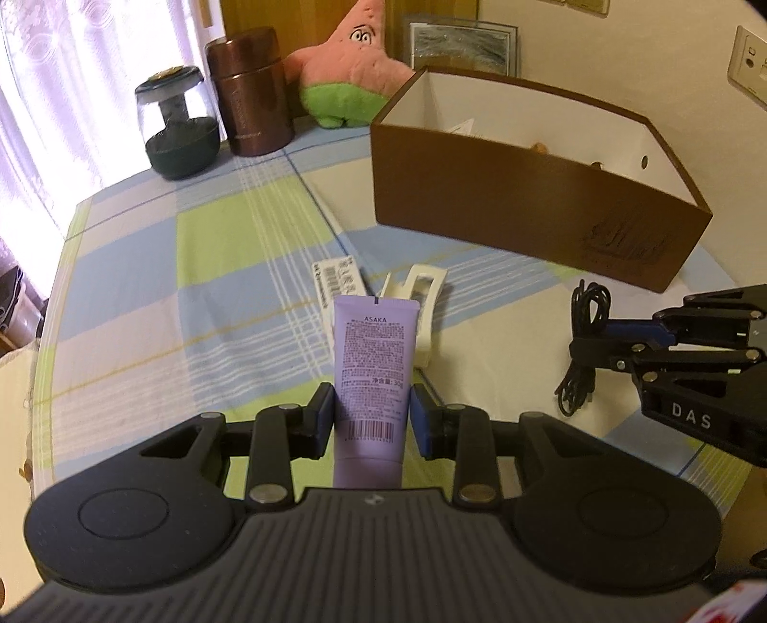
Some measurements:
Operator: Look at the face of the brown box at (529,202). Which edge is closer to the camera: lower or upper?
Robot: Upper
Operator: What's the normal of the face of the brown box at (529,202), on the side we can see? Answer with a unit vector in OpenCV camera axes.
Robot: (-0.30, 0.79, -0.54)
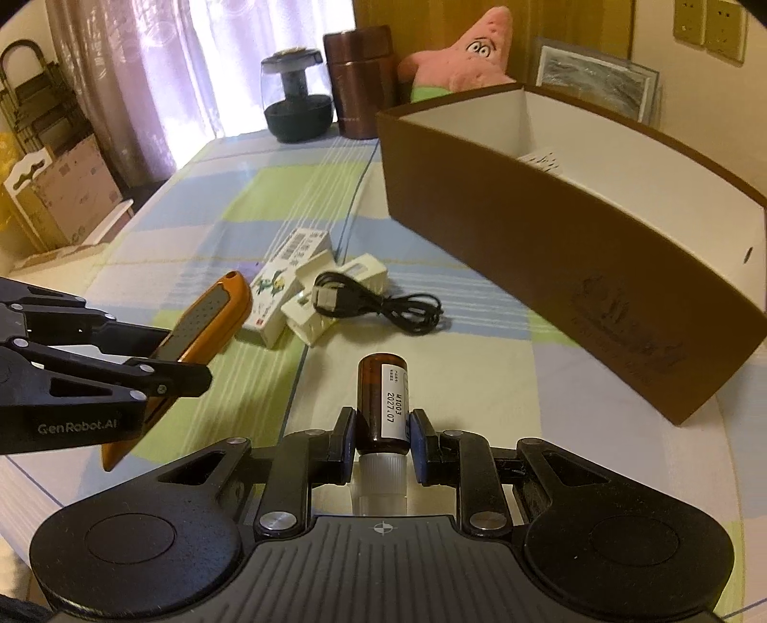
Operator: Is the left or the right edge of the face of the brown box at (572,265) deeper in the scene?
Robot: Left
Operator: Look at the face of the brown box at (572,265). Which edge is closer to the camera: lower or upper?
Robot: Upper
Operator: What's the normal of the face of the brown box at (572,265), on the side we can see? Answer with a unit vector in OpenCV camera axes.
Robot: (-0.78, 0.53, -0.33)
